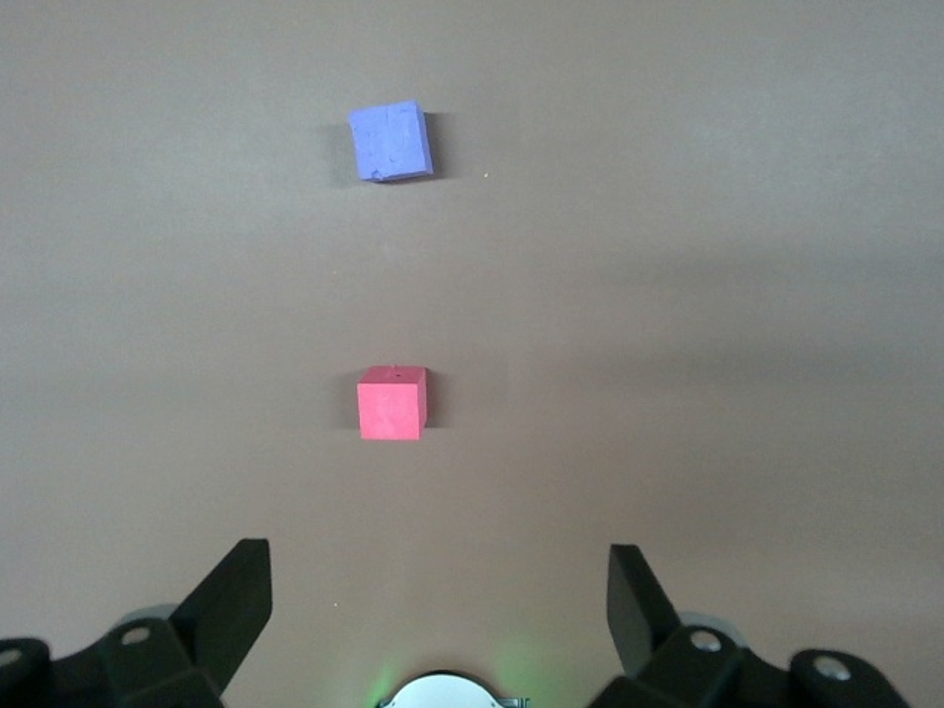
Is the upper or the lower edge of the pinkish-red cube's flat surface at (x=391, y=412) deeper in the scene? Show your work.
Normal (right, down, forward): [-0.06, 0.27, -0.96]
Result: The lower edge
